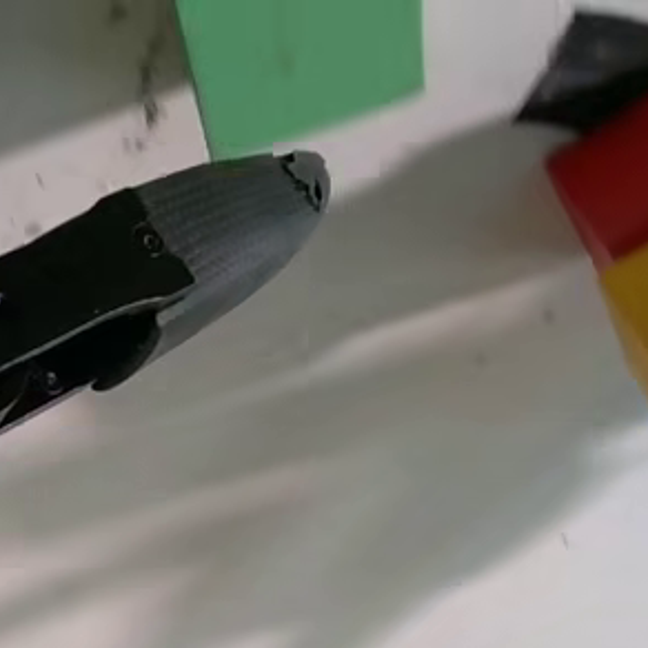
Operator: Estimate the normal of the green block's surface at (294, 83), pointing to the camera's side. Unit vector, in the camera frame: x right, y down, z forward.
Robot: (0.29, 0.57, -0.77)
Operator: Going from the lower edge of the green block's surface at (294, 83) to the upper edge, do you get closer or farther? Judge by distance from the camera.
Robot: Closer.
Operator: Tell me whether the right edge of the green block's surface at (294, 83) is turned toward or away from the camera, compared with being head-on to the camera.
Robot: Away from the camera.
